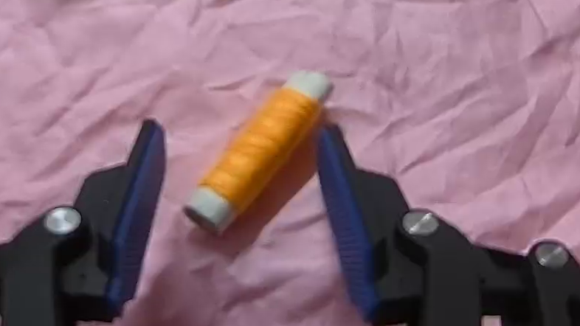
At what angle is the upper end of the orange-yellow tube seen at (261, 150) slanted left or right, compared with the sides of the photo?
right by 38°
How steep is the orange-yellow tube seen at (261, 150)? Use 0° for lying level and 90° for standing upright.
5°
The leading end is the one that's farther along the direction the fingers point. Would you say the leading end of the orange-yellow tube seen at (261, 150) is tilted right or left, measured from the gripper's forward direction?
right
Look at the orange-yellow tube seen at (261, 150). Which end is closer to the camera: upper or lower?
lower
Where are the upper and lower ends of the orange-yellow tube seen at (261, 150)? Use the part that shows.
(320, 72) and (199, 225)
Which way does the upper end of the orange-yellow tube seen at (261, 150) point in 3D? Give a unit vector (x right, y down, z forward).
[0.54, -0.75, 0.38]
